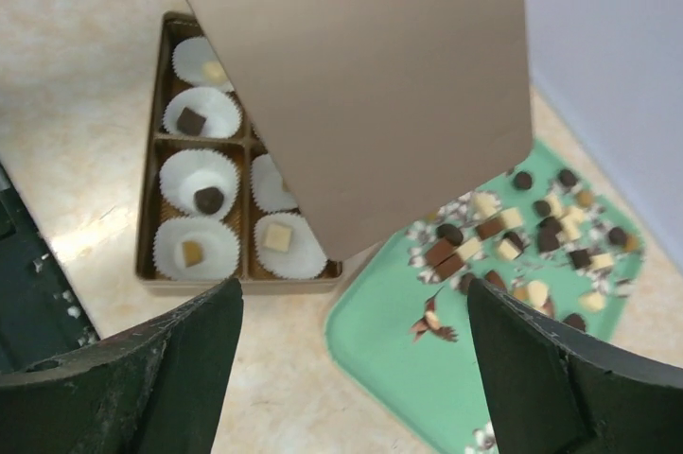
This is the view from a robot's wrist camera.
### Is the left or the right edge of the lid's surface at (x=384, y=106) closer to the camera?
left

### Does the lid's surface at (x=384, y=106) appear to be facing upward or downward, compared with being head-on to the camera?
down

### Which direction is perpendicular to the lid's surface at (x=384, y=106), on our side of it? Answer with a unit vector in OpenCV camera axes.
[0.36, 0.47, -0.81]

